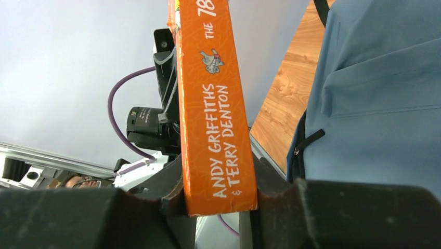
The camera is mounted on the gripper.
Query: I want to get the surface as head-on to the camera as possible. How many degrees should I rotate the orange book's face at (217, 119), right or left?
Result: Turn it 10° left.
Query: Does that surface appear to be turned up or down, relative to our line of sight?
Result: Up.
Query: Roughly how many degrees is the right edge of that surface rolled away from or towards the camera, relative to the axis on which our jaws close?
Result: 10° away from the camera.
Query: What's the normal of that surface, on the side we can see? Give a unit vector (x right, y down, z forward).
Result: [0.17, -0.31, -0.93]
